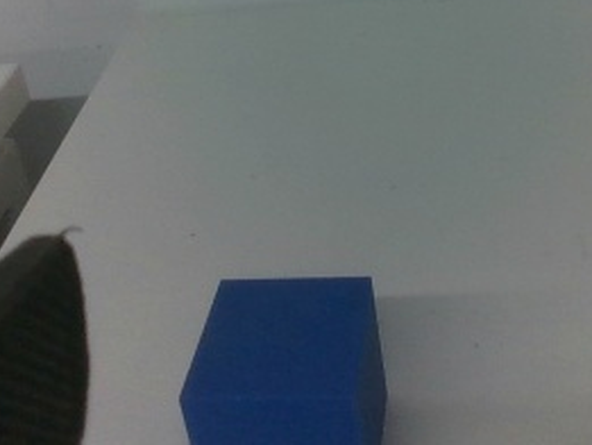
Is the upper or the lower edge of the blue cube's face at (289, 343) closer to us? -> lower
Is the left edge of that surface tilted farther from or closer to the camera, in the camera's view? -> farther
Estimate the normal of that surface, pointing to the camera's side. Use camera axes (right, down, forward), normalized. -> (-0.16, -0.77, -0.62)
